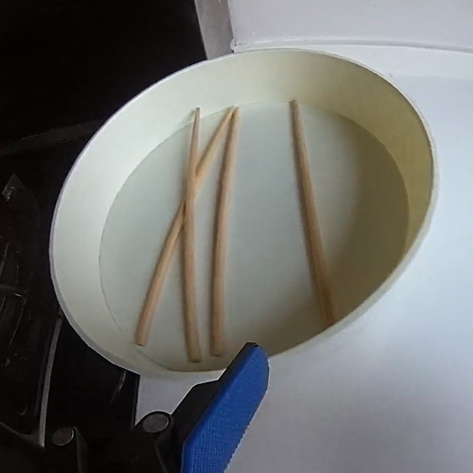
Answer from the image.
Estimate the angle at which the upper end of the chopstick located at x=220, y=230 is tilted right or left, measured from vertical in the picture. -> right by 4°
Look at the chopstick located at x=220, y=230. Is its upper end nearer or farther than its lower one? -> farther
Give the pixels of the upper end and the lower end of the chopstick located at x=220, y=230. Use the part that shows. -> x=237, y=107 and x=218, y=355
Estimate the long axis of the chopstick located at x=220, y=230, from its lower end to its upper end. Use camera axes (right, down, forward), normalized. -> (0.04, -0.84, 0.55)
